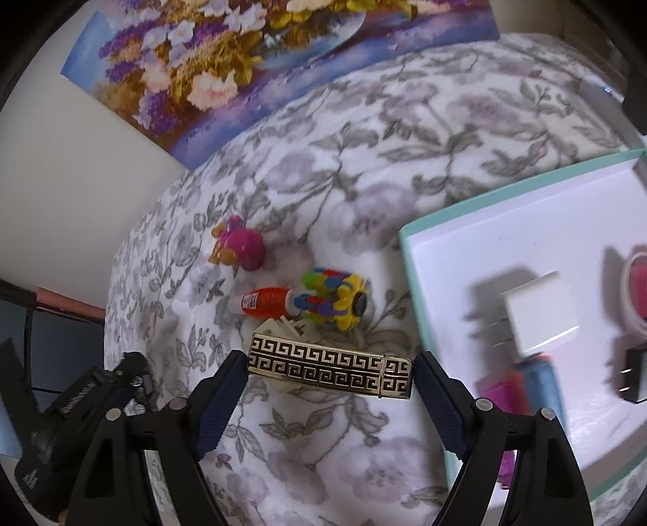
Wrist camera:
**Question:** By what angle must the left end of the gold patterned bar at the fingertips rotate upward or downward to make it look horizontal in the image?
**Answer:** turn it downward by 10°

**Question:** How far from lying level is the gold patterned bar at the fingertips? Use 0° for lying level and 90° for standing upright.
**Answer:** 25°

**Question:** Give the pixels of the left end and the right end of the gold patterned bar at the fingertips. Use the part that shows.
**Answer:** x=249, y=350 and x=412, y=380

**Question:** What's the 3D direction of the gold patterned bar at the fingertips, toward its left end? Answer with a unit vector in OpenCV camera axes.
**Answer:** (-0.98, -0.16, 0.11)

